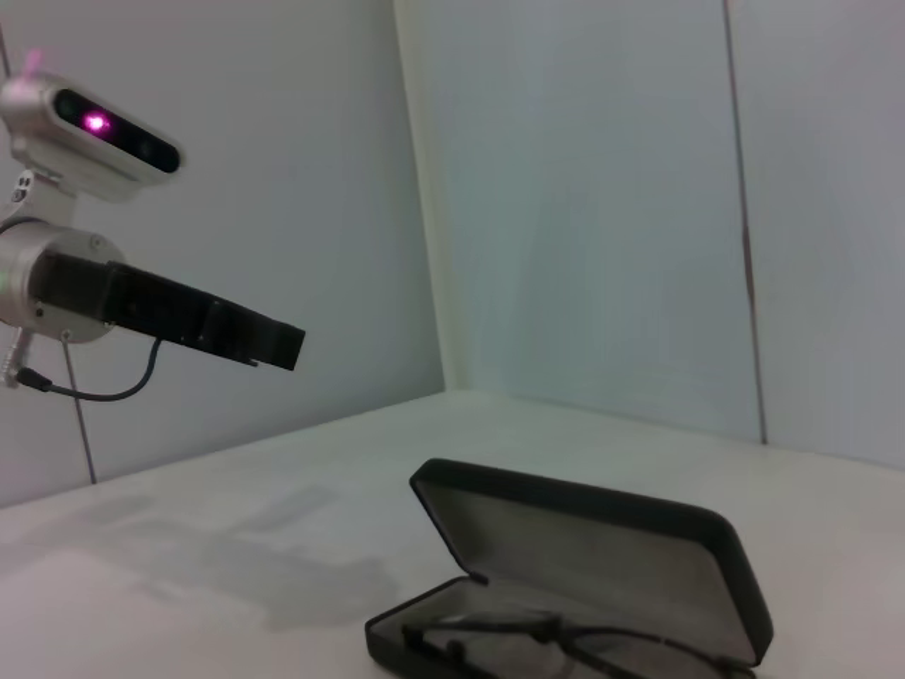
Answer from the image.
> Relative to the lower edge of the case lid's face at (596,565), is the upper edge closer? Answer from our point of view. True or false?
true
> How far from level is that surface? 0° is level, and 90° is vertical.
65 deg
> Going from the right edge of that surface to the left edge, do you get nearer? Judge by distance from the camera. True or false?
false
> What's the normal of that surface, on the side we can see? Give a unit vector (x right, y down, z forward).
x=-0.59, y=0.61, z=-0.54
